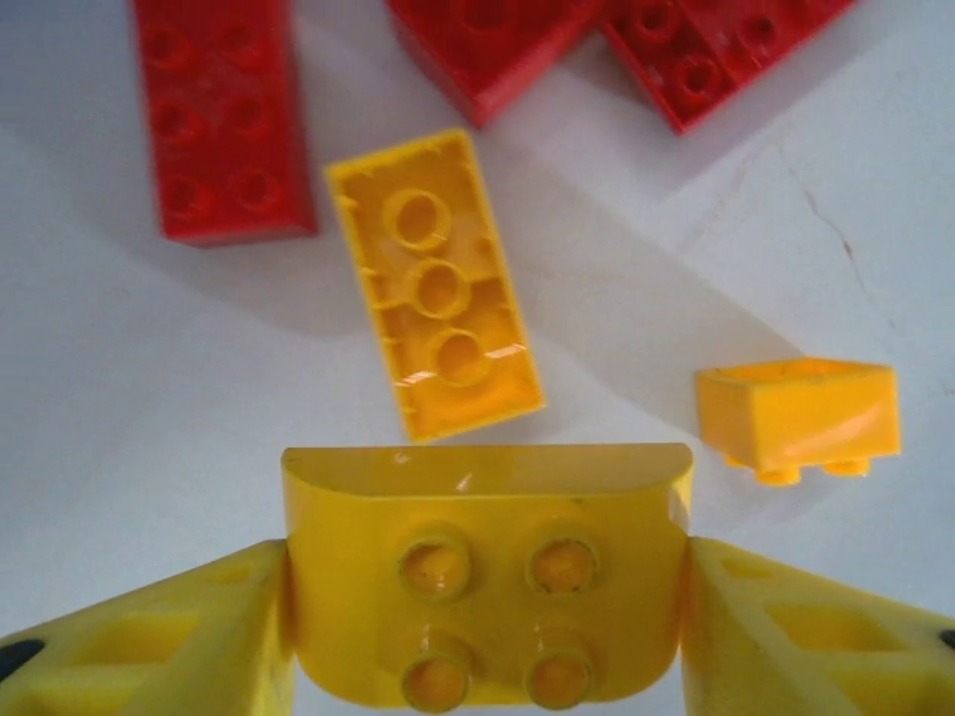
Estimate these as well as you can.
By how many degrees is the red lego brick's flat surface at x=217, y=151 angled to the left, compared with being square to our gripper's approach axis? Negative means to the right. -3
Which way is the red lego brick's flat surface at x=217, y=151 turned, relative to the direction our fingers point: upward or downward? Up
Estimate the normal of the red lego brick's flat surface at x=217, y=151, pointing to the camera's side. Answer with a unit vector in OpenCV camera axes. [0.04, 0.08, -1.00]
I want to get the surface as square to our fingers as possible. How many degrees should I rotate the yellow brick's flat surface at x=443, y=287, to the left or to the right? Turn it right by 2°
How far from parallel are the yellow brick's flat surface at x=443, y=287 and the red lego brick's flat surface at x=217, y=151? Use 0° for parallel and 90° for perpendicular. 5°
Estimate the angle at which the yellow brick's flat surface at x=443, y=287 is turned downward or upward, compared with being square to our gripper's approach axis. Up by 21°
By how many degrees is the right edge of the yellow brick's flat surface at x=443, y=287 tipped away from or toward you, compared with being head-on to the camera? Toward by 6°
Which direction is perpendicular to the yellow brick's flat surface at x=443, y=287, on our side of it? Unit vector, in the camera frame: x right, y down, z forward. [-0.05, 0.08, -1.00]
